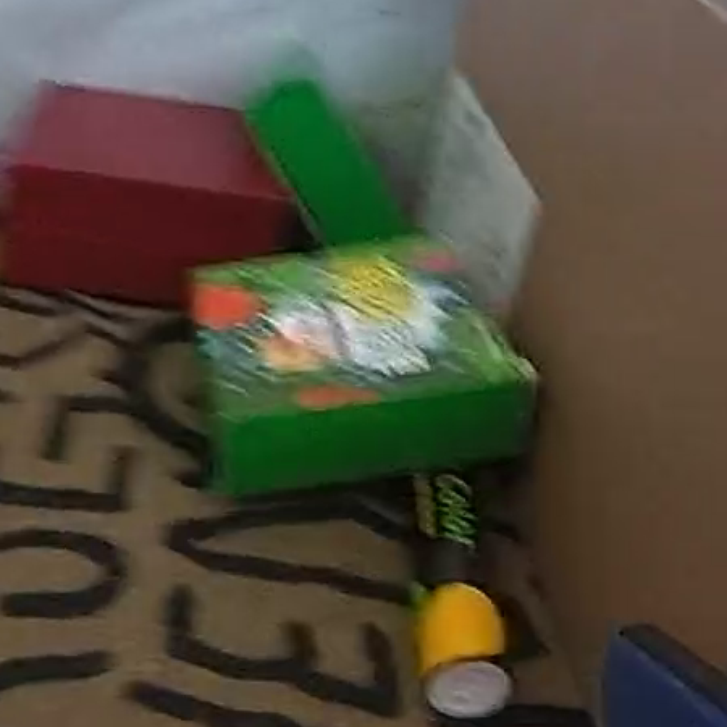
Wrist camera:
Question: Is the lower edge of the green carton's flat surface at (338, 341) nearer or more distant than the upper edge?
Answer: nearer

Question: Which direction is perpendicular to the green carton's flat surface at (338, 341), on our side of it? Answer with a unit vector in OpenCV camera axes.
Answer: [-0.03, -0.82, -0.58]

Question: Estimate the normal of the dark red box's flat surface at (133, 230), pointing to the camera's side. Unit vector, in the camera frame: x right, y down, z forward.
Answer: [0.12, 0.43, -0.89]

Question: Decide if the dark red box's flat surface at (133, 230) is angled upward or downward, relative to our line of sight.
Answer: down

